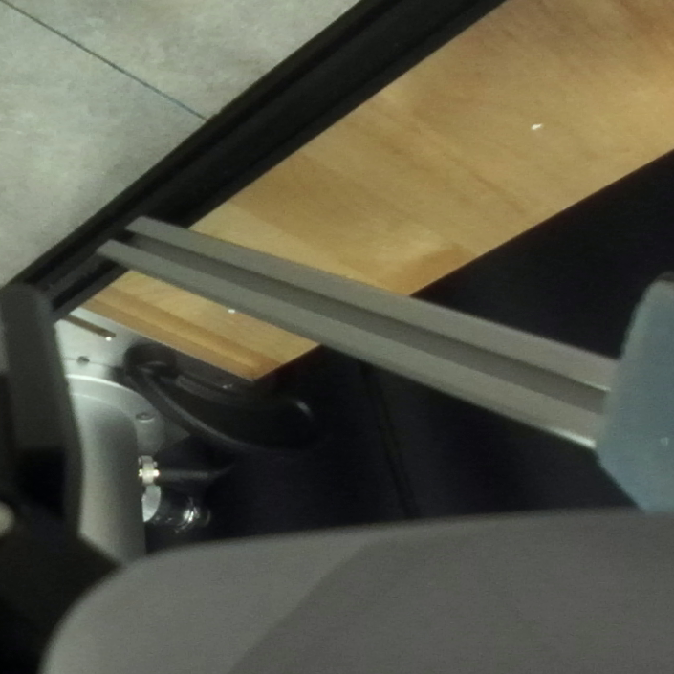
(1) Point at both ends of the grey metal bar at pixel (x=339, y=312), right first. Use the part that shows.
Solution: (x=610, y=408) and (x=107, y=230)
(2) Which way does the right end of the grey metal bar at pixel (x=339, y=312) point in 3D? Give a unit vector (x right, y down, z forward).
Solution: (0.72, 0.29, -0.63)
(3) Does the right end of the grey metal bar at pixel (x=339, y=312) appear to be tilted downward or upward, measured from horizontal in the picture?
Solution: downward
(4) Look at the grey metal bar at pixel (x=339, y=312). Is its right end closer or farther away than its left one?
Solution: closer
